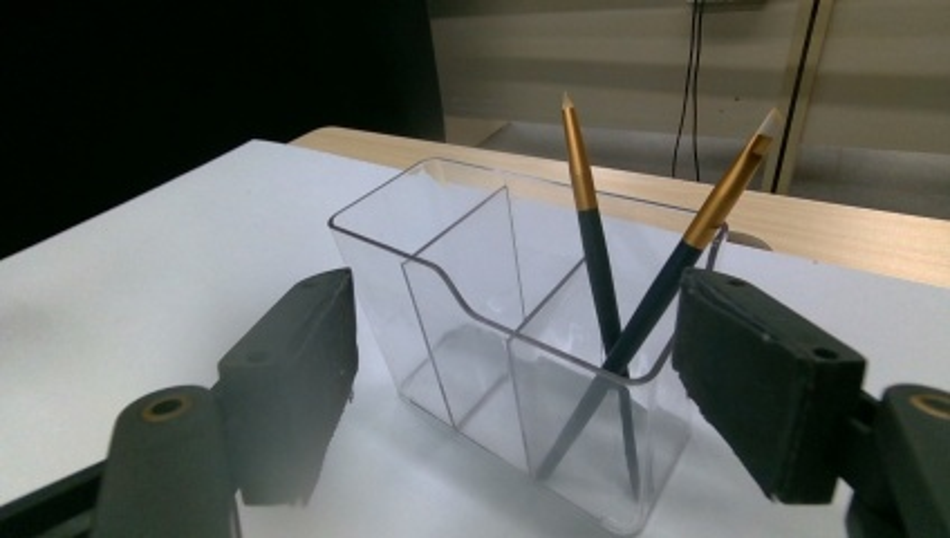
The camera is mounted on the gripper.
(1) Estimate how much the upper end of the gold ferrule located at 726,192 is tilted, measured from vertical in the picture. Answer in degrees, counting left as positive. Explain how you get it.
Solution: Ends: upper 766,136; lower 690,244
Result: -35
